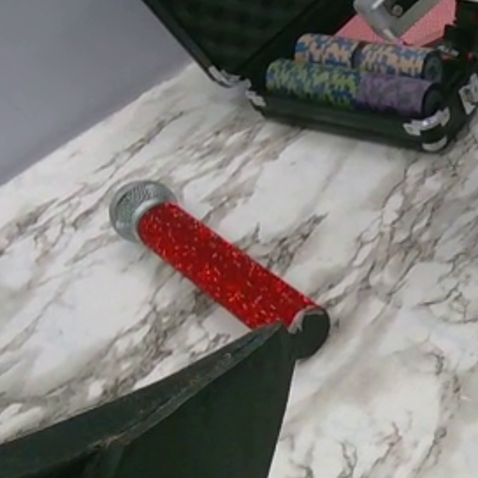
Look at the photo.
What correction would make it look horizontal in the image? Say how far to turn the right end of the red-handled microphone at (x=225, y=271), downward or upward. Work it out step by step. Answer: Ends: right (x=326, y=340); left (x=113, y=195)
Result: turn it up by 34°
